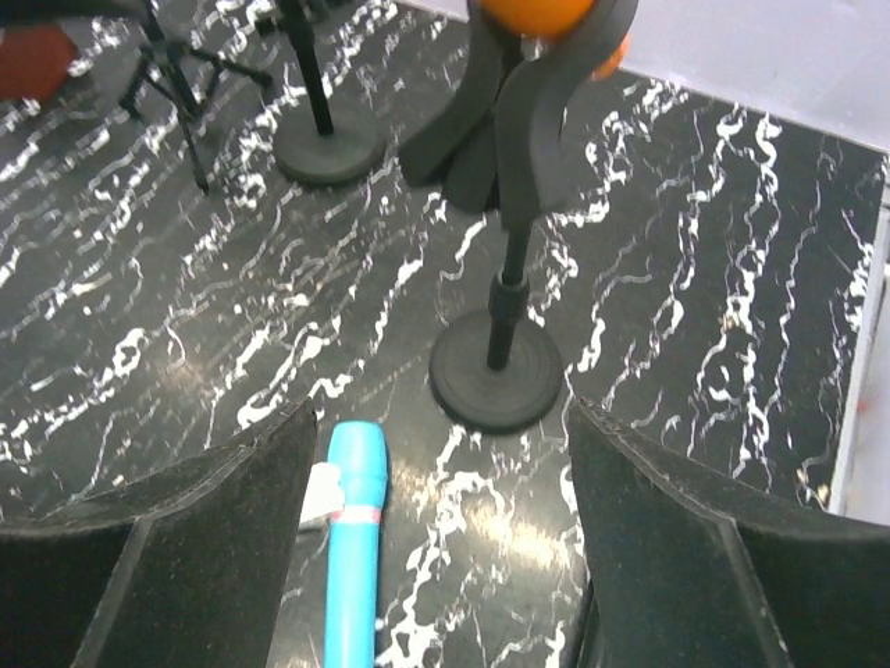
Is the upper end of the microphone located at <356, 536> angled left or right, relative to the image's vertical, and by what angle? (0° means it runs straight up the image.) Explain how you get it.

Ends: upper <364, 422>; lower <346, 667>
Result: 4° right.

